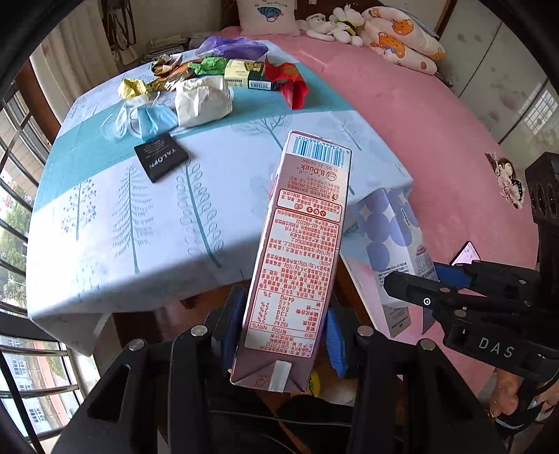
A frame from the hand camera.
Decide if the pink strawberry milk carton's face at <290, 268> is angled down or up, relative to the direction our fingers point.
Up.
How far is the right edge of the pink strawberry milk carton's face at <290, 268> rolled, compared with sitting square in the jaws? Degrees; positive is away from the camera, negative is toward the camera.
6
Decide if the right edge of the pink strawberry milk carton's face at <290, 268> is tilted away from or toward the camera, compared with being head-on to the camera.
Away.
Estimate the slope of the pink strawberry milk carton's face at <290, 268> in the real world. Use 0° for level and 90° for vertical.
13 deg.
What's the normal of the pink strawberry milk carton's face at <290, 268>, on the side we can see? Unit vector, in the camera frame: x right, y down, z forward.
x=0.12, y=-0.21, z=-0.97
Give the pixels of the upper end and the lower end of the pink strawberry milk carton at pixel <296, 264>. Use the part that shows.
<317, 134> and <269, 393>
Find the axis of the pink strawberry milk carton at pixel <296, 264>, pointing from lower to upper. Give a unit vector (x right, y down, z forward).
x=0.19, y=-0.95, z=0.23
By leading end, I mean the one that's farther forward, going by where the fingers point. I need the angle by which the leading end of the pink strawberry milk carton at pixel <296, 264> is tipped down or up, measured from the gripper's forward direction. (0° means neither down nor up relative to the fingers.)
64 deg up.
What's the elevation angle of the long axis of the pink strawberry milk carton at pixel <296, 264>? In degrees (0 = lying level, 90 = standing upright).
12 deg.
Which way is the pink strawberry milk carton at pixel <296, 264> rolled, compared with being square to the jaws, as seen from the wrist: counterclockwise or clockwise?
Clockwise.
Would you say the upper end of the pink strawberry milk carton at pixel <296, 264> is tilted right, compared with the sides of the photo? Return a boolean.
True
